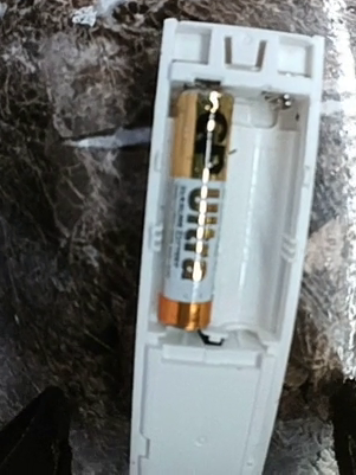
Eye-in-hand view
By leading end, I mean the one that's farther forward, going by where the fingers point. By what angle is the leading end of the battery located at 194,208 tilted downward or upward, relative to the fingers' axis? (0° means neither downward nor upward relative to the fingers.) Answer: up by 68°
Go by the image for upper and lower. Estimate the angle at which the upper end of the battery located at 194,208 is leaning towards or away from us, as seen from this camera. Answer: towards by 4°
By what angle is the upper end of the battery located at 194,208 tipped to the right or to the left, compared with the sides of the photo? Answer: right by 7°
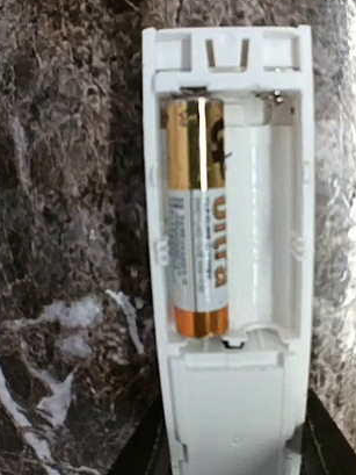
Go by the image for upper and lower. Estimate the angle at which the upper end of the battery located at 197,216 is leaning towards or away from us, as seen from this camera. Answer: towards by 7°
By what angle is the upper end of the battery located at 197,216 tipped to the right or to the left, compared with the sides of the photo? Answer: left by 2°
